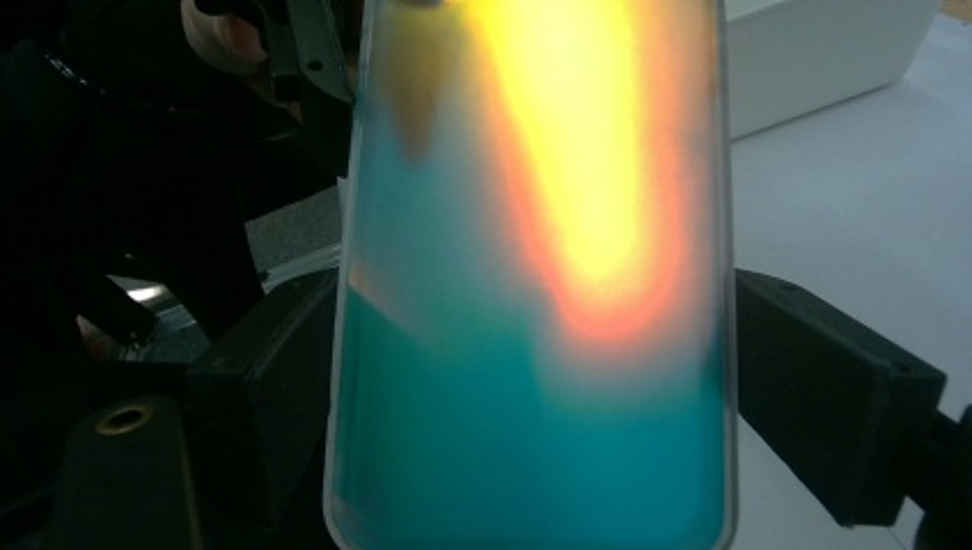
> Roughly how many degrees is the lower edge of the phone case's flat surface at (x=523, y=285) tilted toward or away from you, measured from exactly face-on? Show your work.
Normal (right, down, forward): (0.00, -0.12, -0.99)
Result: Toward by 6°
